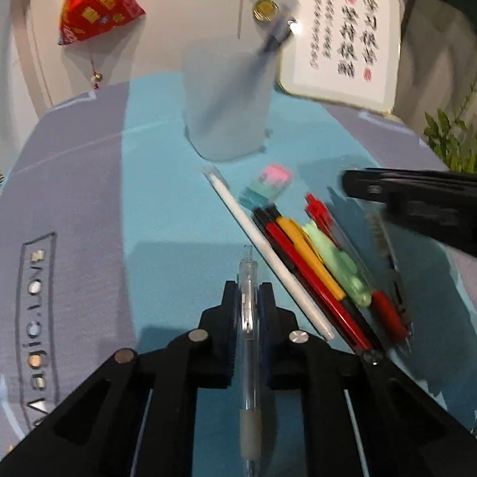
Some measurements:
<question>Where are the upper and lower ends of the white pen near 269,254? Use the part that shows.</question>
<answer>205,166 and 332,341</answer>
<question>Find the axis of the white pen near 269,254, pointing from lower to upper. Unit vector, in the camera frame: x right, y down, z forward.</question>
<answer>[-0.49, -0.72, 0.48]</answer>
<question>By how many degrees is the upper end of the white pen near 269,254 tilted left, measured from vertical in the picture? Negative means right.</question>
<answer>36</answer>
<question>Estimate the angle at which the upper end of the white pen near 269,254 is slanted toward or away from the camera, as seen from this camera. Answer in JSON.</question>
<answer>{"direction": "away", "degrees": 27}</answer>
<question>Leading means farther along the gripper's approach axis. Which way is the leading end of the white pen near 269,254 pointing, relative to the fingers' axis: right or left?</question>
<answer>left</answer>
